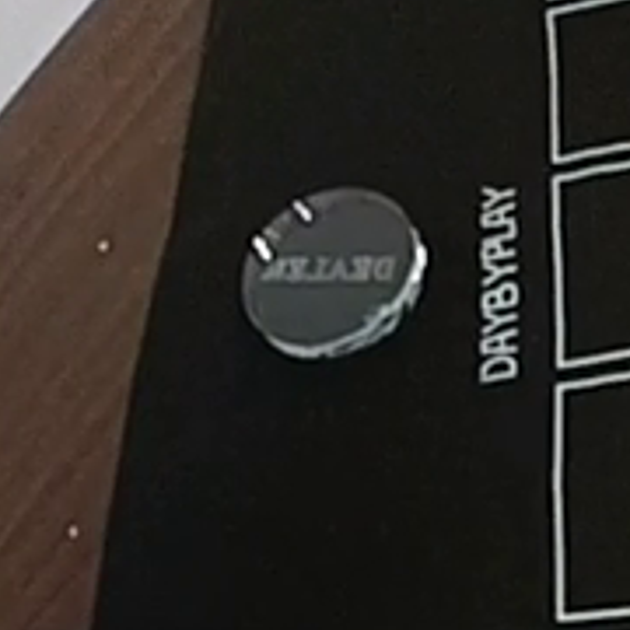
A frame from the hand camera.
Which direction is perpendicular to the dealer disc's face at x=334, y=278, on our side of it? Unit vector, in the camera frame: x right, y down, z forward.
(-0.37, -0.45, -0.81)

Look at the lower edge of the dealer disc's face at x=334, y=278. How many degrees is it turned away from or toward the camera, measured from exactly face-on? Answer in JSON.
{"direction": "toward", "degrees": 31}

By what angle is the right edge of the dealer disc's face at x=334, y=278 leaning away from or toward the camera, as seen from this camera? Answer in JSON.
{"direction": "toward", "degrees": 24}

